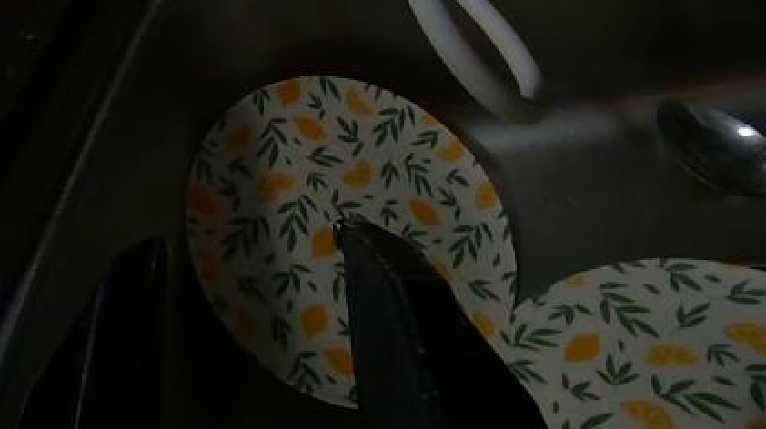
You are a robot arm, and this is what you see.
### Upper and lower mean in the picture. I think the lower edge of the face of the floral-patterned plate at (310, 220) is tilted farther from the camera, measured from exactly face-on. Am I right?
nope

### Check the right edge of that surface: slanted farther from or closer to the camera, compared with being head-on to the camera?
farther

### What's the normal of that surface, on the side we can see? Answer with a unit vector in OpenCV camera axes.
(0.43, -0.38, -0.82)

